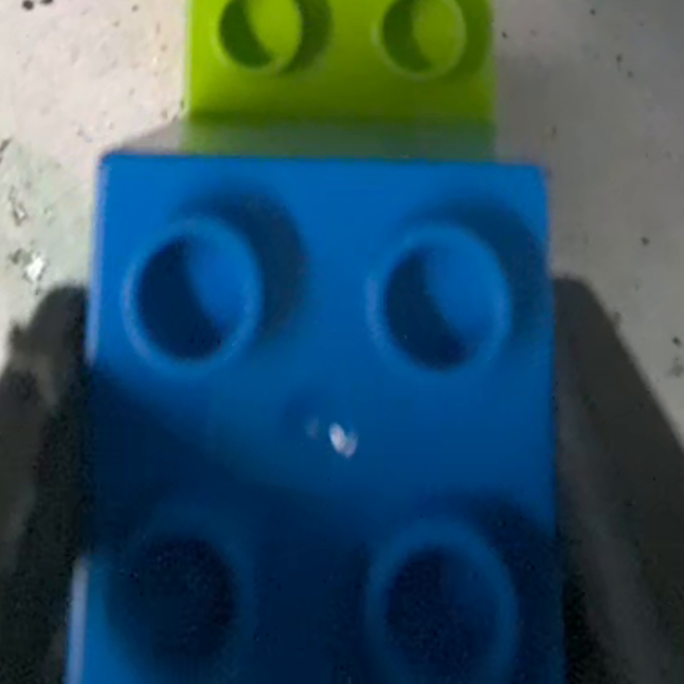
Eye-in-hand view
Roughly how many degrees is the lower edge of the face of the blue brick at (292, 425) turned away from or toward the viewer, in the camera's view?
21 degrees away
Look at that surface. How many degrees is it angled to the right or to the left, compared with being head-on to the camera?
4 degrees left
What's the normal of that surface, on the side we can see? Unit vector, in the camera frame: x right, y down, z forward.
[-0.03, 0.31, -0.95]
